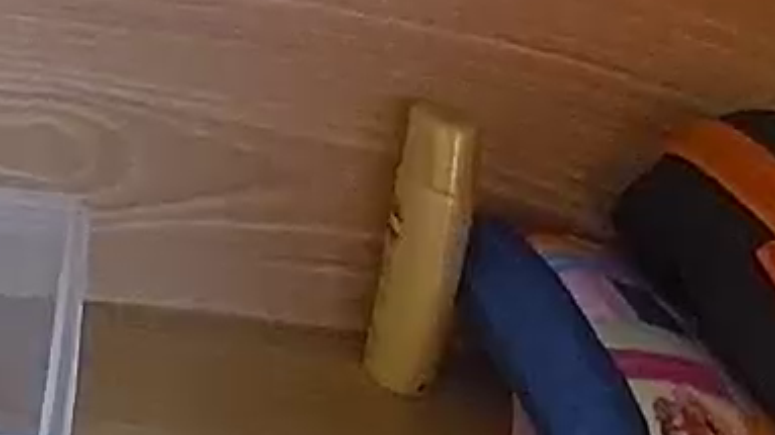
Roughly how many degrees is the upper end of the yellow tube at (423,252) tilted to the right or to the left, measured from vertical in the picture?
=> 10 degrees right.
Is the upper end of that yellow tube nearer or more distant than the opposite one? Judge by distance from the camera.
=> Nearer.
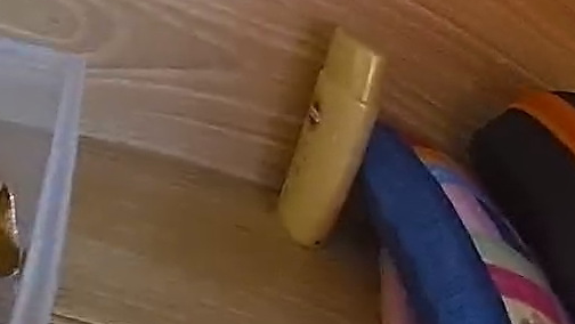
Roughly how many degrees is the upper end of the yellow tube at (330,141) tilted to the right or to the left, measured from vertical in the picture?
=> 19 degrees right.
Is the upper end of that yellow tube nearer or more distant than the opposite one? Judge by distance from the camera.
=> Nearer.
